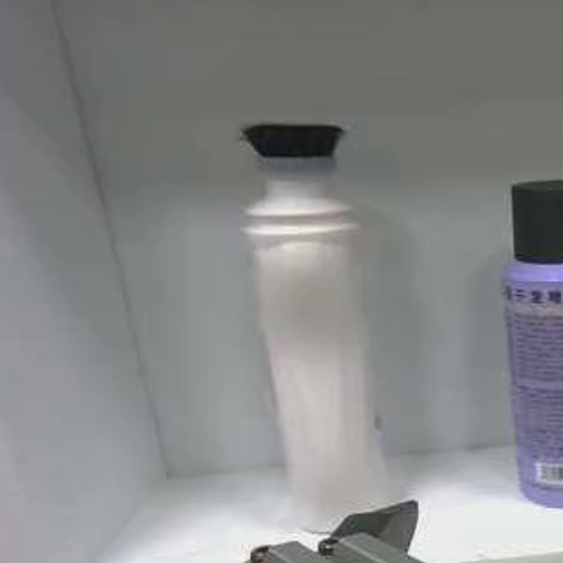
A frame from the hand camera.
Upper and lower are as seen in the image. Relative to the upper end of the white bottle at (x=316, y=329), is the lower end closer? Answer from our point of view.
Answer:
No
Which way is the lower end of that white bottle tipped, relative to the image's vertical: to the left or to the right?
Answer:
To the right
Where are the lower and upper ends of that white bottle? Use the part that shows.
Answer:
(x=345, y=528) and (x=287, y=124)
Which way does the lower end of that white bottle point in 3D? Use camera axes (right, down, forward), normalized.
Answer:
x=0.13, y=0.98, z=0.16
